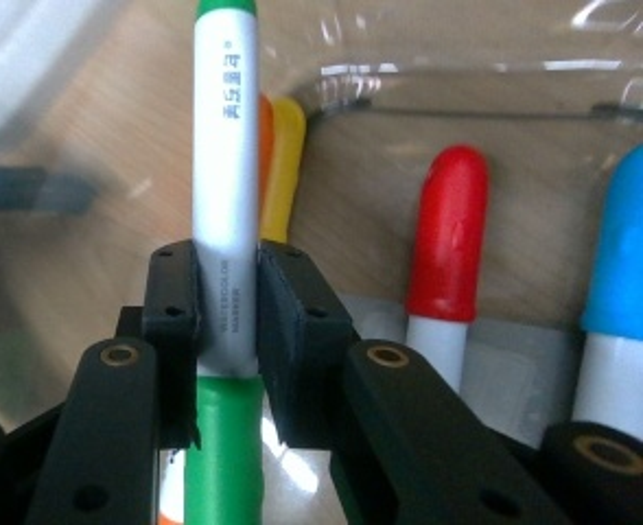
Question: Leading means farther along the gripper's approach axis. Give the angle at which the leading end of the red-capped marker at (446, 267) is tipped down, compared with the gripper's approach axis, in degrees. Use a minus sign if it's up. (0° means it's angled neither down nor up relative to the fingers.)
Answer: -73

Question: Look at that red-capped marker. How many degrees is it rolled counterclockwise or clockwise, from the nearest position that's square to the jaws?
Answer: 5 degrees clockwise

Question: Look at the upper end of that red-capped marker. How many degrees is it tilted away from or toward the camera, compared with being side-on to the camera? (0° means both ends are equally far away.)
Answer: 1 degree away from the camera

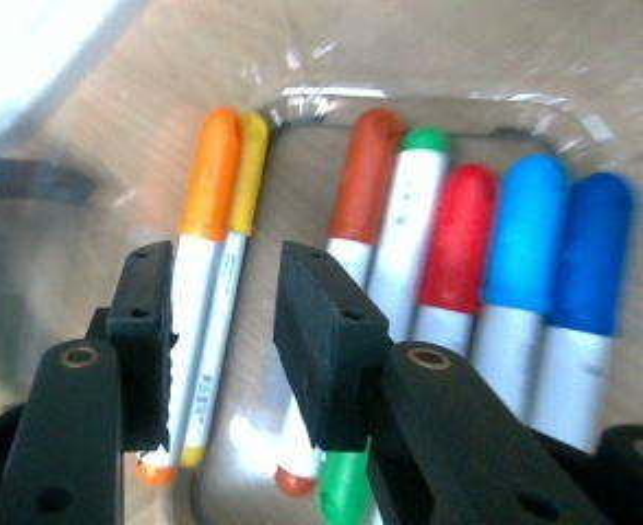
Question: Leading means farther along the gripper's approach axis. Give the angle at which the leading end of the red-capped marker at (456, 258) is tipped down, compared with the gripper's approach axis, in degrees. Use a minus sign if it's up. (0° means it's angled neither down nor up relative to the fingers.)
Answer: -71

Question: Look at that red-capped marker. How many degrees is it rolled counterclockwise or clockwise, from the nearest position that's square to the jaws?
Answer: 14 degrees clockwise

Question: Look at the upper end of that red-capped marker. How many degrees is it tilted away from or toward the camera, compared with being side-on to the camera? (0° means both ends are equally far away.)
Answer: 8 degrees away from the camera

